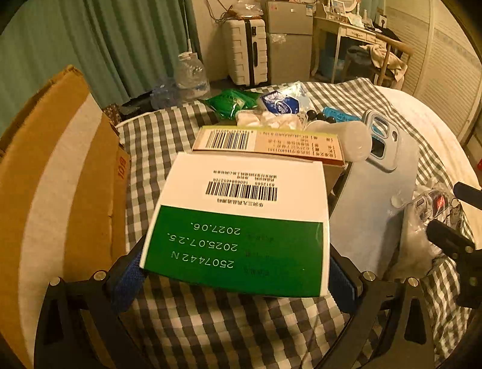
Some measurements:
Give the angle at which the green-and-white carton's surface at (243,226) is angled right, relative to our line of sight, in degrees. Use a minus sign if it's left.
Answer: -2
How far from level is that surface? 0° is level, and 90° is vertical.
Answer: 1°
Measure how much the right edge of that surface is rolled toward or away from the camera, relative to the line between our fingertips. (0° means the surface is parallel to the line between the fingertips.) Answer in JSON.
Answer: {"direction": "toward", "degrees": 6}
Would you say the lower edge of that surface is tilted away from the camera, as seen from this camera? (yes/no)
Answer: no
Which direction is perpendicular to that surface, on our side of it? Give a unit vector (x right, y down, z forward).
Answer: (-0.05, -0.52, -0.86)
